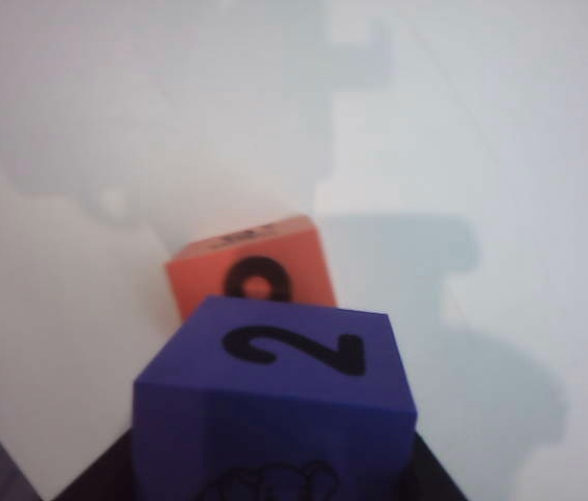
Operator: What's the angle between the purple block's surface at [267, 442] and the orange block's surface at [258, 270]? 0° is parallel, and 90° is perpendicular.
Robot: 7 degrees
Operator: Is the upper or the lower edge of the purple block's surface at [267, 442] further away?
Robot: lower
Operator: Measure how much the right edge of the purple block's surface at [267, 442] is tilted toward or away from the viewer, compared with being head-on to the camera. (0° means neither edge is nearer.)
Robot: 6 degrees toward
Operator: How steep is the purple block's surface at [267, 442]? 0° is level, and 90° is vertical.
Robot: 5 degrees
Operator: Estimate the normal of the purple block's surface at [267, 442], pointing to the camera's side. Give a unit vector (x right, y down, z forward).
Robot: x=-0.05, y=0.19, z=-0.98
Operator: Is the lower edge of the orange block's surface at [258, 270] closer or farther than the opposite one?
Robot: farther
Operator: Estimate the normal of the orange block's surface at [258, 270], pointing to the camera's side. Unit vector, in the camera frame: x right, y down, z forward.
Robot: x=0.06, y=0.12, z=-0.99
